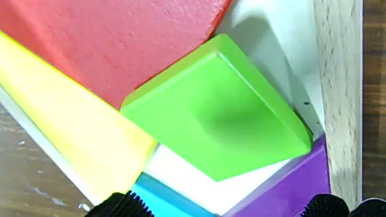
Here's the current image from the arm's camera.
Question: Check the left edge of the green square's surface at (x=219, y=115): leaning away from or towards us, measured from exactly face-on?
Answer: away

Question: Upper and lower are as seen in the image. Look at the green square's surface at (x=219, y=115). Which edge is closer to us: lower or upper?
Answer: upper

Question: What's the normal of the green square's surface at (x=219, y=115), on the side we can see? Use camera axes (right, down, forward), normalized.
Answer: x=-0.37, y=0.65, z=-0.66

